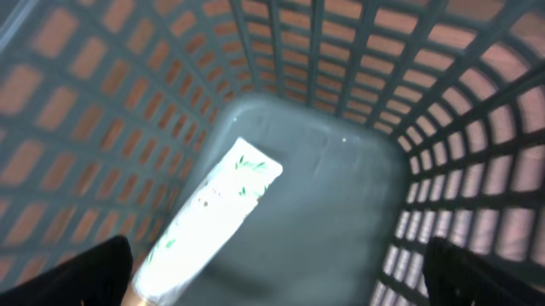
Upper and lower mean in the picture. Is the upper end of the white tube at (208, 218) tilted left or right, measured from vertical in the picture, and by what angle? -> Right by 38 deg.
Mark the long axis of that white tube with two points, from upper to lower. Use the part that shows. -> (262, 150) and (143, 299)
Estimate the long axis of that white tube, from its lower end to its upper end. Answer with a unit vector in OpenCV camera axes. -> (0.58, -0.75, 0.32)
